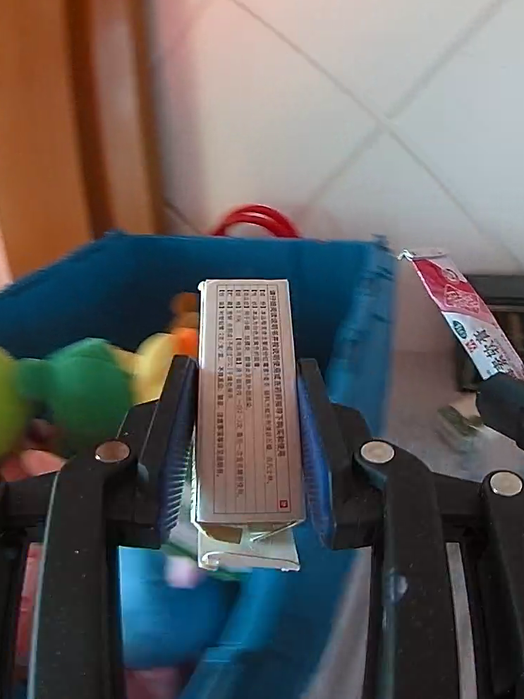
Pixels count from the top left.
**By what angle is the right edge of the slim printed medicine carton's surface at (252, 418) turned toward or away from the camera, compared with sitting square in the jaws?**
toward the camera by 5 degrees

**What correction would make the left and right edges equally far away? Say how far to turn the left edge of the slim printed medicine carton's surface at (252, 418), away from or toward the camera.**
turn it toward the camera by 3 degrees

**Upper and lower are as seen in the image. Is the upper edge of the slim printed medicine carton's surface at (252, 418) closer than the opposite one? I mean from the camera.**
no

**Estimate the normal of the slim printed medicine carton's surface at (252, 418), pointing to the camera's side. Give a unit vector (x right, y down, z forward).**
(-0.03, -0.50, -0.86)

